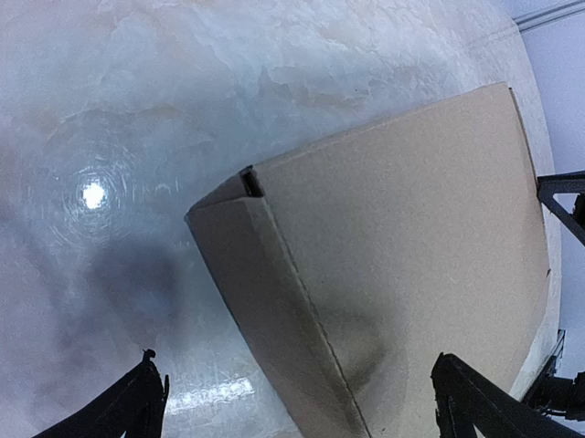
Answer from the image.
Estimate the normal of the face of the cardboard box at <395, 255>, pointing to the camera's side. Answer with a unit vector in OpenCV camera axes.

[0.54, -0.08, -0.84]

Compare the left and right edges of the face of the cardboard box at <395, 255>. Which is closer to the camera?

left

